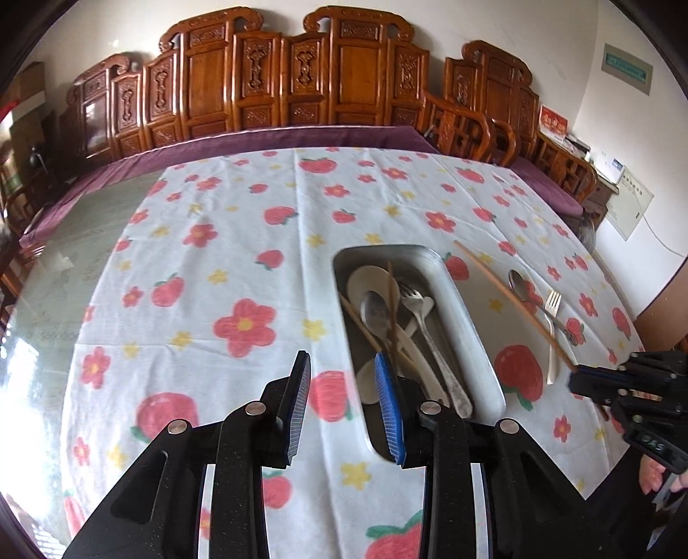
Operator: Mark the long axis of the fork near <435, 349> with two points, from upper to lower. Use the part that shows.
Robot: <400, 281> and <466, 417>
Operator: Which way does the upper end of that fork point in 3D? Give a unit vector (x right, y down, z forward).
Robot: [-0.31, -0.76, 0.57]
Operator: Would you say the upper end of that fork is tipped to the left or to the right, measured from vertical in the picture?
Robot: left
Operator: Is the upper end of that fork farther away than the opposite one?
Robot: yes
